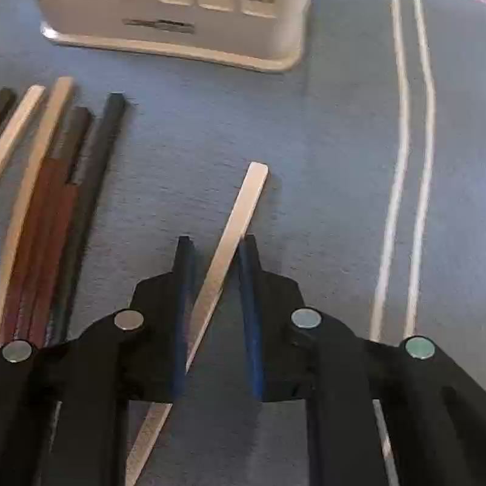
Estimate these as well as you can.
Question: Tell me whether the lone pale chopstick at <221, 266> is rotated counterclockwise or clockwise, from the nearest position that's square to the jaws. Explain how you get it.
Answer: Ends: upper <260, 162>; lower <179, 369>
Axis, lower to upper (right, down, forward): (0.33, -0.91, 0.24)
Fingers: (-0.06, -0.48, 0.88)
Result: Clockwise

